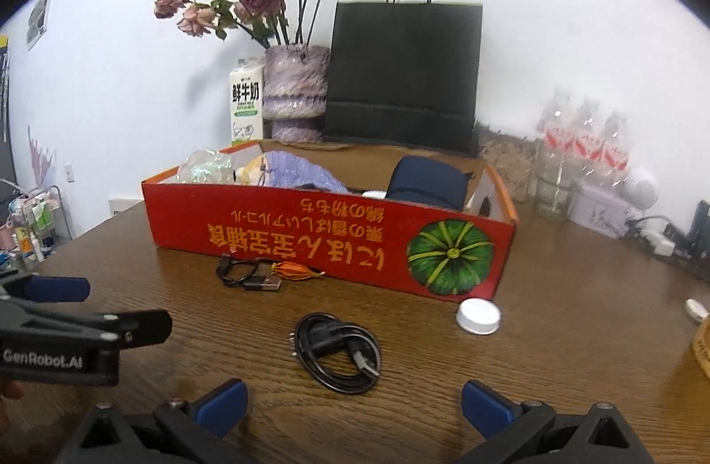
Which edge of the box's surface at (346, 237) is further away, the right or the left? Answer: the left edge
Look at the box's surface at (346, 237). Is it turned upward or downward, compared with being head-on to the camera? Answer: downward
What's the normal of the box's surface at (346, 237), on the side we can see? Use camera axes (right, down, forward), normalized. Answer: x=-0.28, y=0.42, z=-0.86
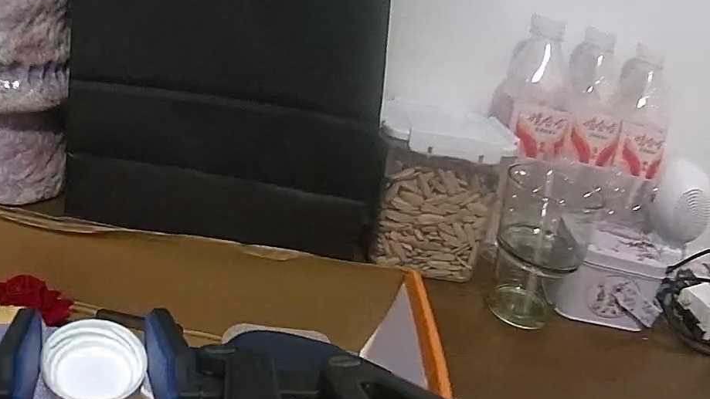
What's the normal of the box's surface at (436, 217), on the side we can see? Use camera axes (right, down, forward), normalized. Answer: x=0.02, y=0.40, z=-0.92
